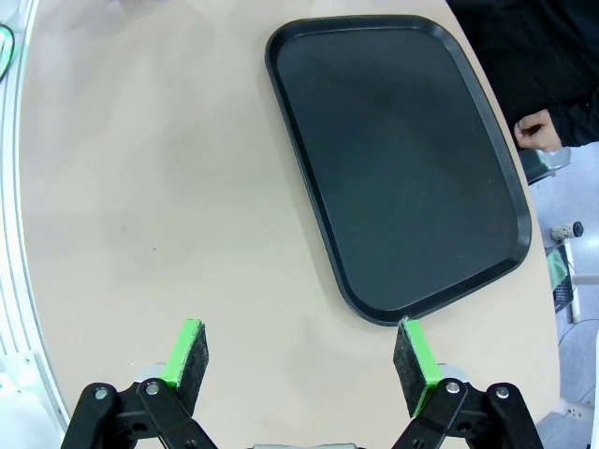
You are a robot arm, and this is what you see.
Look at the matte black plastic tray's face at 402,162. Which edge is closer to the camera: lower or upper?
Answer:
the lower edge
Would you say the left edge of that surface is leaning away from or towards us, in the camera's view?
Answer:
towards us
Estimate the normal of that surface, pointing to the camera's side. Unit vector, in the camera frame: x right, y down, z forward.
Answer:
[0.16, -0.14, -0.98]
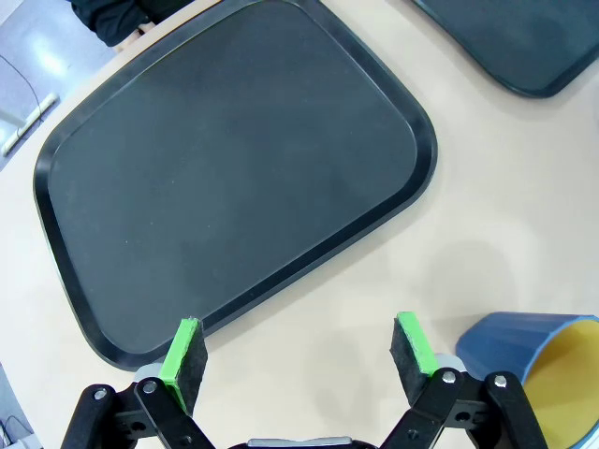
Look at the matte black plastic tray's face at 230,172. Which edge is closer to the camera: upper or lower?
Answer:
the lower edge
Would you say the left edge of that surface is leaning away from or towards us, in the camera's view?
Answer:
away from us
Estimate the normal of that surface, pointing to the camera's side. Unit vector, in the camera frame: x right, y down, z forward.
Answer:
[-0.10, -0.14, -0.99]
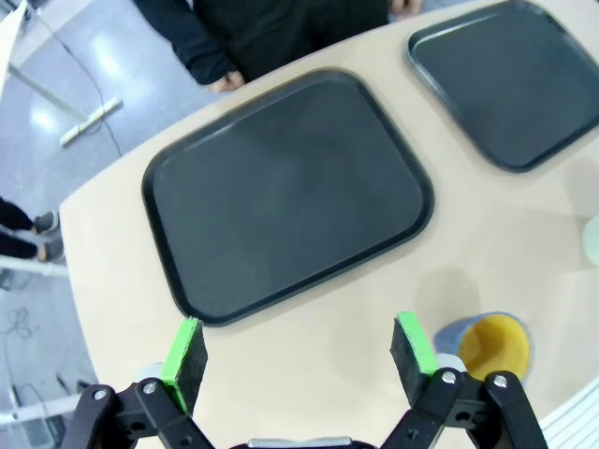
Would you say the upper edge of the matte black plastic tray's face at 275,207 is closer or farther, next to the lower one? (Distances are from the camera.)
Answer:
farther
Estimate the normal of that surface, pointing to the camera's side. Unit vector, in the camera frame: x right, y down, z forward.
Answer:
[-0.17, -0.24, -0.96]
